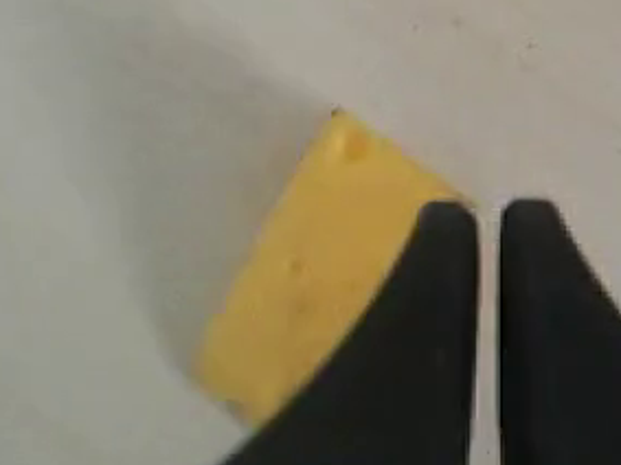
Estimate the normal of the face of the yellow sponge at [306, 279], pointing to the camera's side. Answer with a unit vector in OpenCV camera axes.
x=-0.47, y=0.17, z=-0.87
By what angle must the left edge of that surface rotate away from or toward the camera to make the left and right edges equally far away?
Turn it toward the camera by 29°.
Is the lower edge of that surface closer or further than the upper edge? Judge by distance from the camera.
Further.
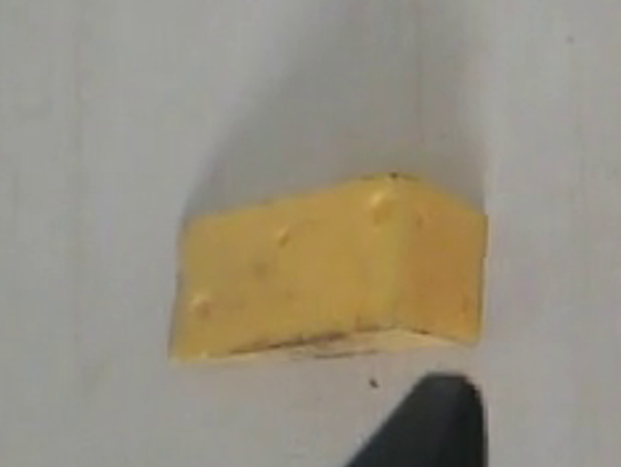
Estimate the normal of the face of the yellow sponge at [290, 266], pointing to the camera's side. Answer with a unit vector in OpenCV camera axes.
x=-0.72, y=-0.23, z=-0.65
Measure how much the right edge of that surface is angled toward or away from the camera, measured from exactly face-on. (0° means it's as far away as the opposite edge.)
Toward by 48°.
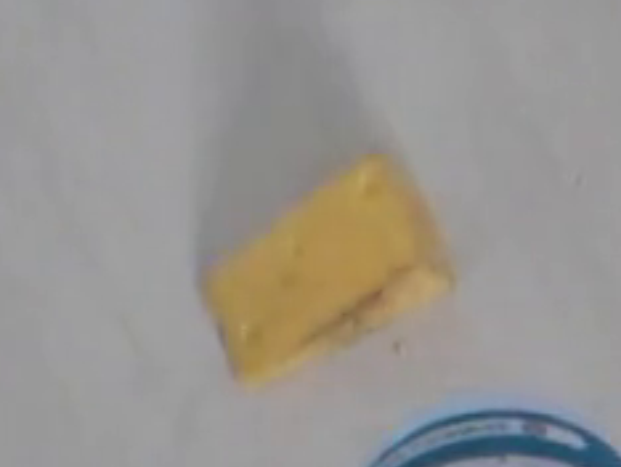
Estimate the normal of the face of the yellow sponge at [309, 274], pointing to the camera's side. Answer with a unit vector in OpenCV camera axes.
x=-0.62, y=-0.07, z=-0.78
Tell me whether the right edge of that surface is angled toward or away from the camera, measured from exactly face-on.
Toward.
